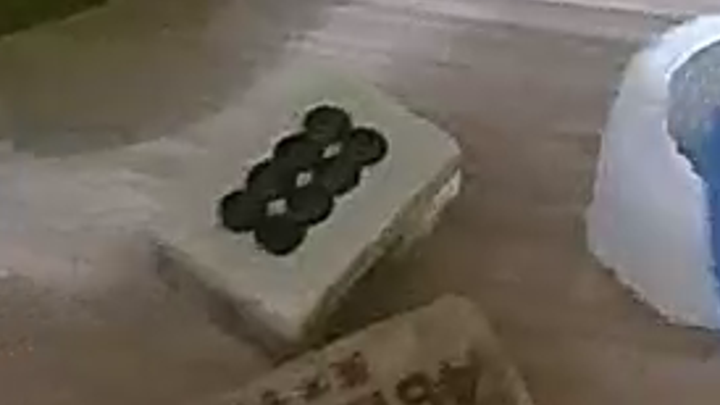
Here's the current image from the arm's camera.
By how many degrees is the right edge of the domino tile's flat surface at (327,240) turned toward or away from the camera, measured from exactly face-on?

toward by 7°

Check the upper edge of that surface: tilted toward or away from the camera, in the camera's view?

away

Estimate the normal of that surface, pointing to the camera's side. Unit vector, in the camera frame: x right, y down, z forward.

[-0.09, -0.49, -0.86]

